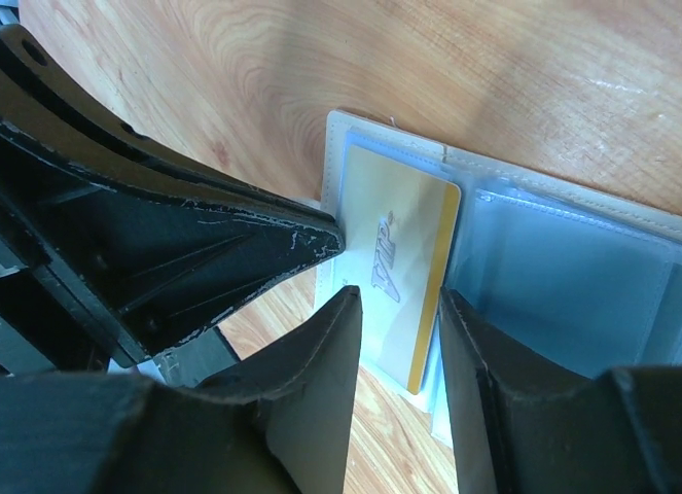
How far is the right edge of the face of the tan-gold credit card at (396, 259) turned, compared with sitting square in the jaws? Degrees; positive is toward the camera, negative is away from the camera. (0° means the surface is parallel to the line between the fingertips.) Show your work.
Normal (right, down, forward): (-0.74, 0.19, -0.64)
Line between the fingertips: (0.99, -0.01, -0.16)
Result: 39

